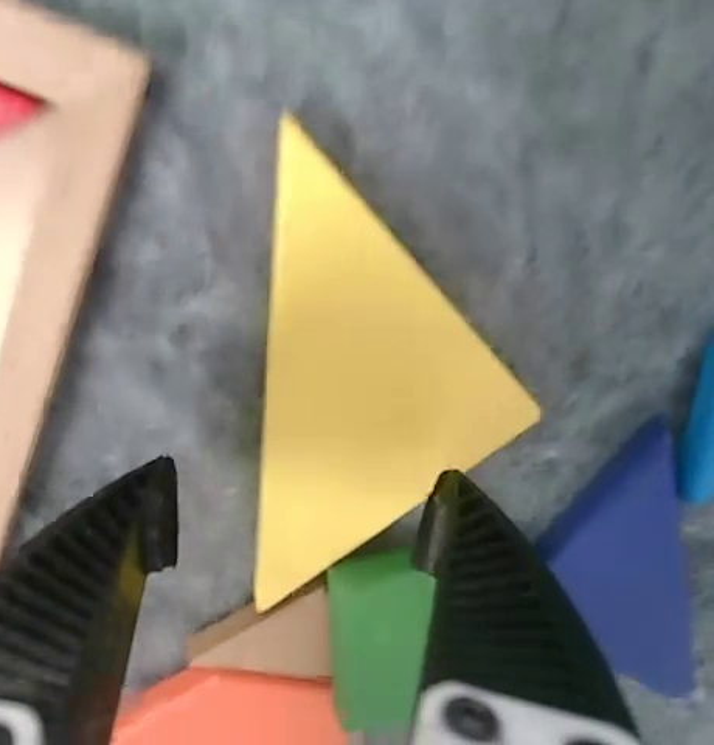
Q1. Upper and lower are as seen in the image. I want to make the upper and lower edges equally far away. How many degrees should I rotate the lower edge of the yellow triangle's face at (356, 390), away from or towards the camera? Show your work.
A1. Normal (right, down, forward): (0.17, 0.45, -0.88)
Result: turn it towards the camera by 28 degrees

